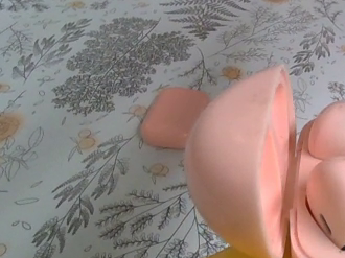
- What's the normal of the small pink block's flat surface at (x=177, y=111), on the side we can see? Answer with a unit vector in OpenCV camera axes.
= (-0.09, -0.67, -0.74)
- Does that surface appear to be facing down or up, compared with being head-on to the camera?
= up
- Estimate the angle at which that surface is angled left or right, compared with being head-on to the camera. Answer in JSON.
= {"direction": "left", "degrees": 6}
